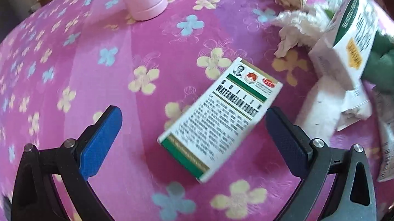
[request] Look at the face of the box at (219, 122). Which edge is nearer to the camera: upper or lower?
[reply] Lower
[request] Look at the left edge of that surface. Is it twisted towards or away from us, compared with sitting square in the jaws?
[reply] Away
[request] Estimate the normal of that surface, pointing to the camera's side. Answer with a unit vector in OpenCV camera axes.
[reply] x=-0.12, y=-0.33, z=-0.94
